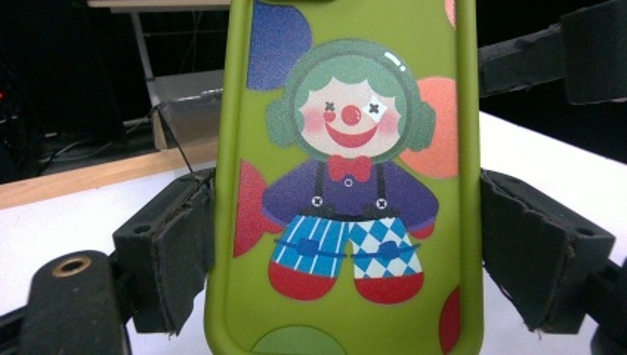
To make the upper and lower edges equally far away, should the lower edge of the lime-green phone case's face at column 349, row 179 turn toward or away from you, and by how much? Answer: turn it 8 deg away from me
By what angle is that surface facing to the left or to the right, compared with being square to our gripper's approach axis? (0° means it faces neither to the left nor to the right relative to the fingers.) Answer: 1 deg to the left
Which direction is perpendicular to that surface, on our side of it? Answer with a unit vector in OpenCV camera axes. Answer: x=-0.01, y=-0.14, z=-0.99
